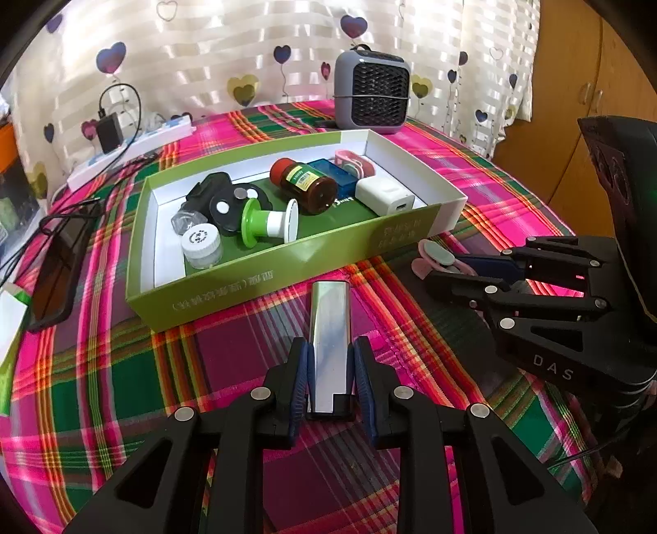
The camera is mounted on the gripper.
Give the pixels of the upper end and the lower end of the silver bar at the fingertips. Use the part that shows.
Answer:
(328, 280) and (334, 421)
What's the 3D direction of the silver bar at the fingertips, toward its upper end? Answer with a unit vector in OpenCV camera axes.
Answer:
(-0.03, -0.76, 0.65)
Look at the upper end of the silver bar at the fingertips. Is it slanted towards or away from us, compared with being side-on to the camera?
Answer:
away from us
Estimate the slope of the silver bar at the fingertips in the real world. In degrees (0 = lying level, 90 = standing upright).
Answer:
0°
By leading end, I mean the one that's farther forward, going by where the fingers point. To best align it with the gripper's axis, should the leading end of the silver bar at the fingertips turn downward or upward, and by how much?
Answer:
turn it 37° downward
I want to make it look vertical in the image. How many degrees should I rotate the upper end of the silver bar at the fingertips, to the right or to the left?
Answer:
turn it 2° to the right
